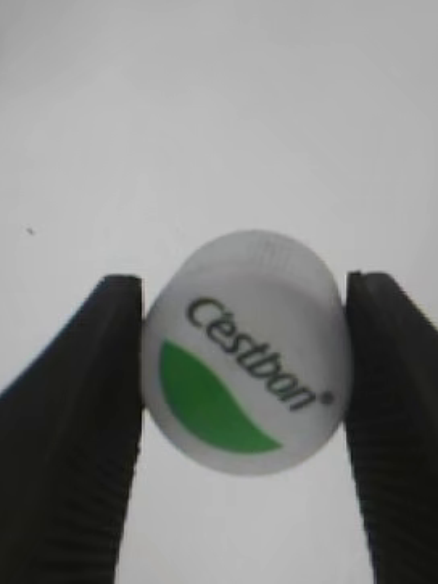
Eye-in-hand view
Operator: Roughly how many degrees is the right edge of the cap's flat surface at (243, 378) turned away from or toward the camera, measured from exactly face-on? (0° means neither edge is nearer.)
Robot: 4 deg toward
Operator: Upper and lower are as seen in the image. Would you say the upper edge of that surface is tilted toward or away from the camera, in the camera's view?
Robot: toward
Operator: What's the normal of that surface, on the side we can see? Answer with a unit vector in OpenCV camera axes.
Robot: [-0.10, 0.24, -0.96]
